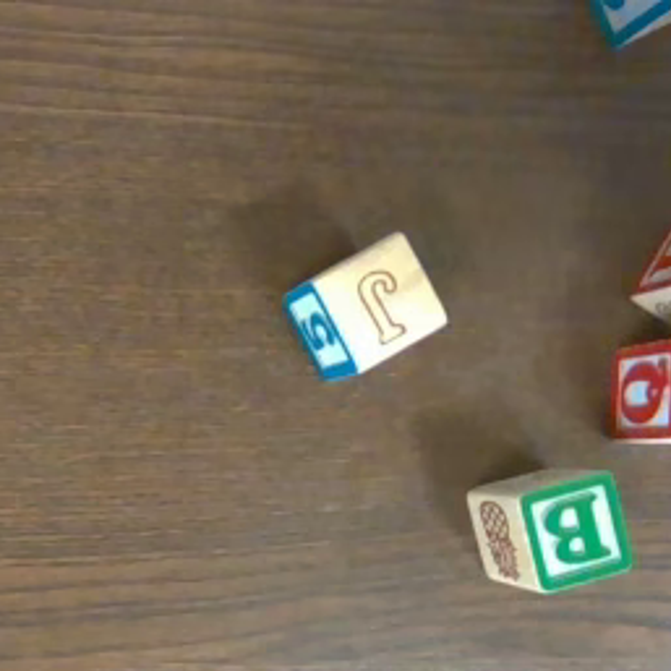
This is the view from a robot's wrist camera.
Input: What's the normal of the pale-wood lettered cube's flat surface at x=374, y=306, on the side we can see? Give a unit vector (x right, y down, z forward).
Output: (0.33, -0.13, -0.94)
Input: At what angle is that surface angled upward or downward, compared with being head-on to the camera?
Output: up by 10 degrees
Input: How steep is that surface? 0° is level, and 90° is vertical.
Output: 1 degree
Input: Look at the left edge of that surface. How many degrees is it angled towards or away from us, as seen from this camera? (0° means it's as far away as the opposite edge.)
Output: towards by 22 degrees
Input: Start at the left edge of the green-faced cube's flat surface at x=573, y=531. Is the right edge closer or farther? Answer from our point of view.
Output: farther
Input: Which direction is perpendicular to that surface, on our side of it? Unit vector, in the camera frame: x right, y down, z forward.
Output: (0.31, -0.12, -0.94)
